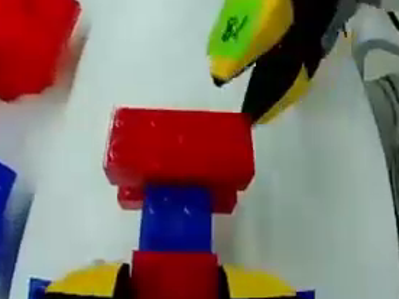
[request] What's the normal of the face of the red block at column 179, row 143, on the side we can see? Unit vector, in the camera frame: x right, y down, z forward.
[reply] [0.14, -0.39, -0.91]
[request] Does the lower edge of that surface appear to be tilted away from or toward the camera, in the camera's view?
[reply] Toward the camera.
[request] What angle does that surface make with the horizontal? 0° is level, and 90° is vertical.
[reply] 6°.
